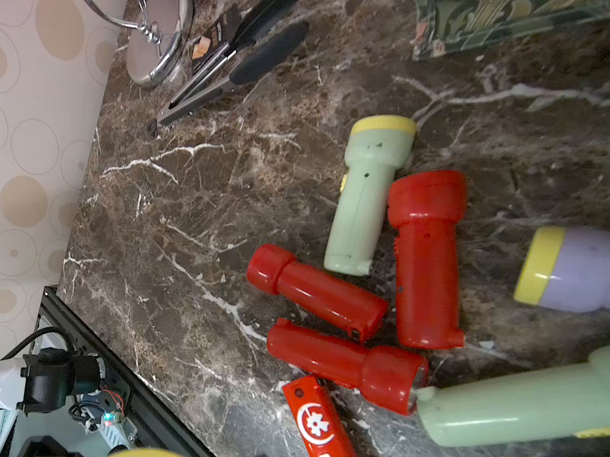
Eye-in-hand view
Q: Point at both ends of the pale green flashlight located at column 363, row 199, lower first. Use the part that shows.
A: column 345, row 274 and column 383, row 115
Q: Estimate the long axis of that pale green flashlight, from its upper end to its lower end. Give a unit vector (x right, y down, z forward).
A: [-0.17, 0.98, -0.05]
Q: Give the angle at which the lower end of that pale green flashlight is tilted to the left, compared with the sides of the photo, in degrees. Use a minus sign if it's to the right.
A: 14
